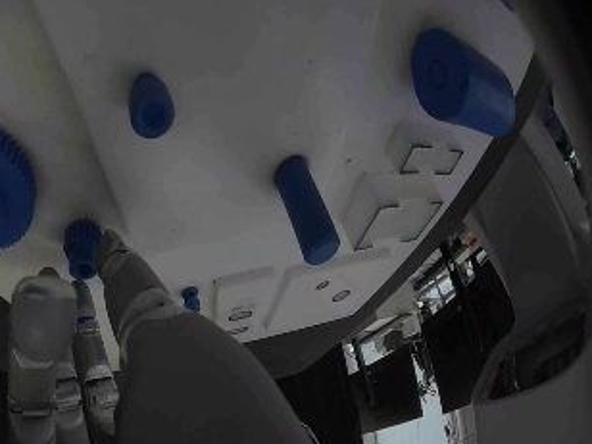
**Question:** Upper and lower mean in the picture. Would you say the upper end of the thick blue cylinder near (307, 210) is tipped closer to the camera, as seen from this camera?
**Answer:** no

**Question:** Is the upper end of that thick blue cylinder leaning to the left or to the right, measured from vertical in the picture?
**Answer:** to the left

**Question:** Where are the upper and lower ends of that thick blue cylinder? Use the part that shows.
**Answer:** (285, 161) and (327, 260)

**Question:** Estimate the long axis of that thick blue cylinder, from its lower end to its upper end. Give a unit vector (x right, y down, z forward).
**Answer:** (-0.39, -0.81, 0.44)

